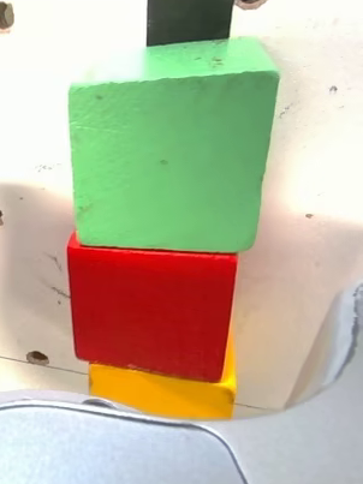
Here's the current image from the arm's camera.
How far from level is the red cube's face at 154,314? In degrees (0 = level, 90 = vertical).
1°.
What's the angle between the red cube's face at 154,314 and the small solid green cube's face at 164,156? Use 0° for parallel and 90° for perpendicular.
3°.
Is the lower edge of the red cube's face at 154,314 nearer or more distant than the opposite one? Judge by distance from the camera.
More distant.
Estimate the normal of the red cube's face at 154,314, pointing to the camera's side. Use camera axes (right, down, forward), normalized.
[-0.02, 0.49, -0.87]
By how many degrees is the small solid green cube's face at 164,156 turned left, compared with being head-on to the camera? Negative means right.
0
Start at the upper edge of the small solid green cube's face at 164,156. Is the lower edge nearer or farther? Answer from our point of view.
Farther.
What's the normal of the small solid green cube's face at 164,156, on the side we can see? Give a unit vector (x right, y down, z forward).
[0.03, 0.48, -0.88]
